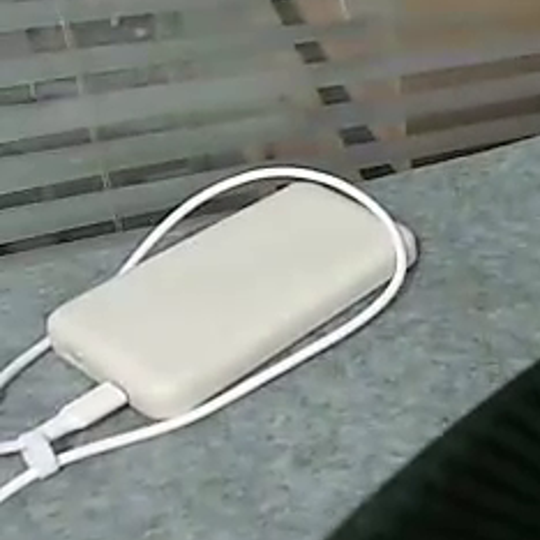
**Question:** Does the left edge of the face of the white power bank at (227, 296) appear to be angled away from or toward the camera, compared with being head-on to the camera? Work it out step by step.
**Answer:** Normal (right, down, forward): (-0.15, -0.79, -0.59)
Result: away

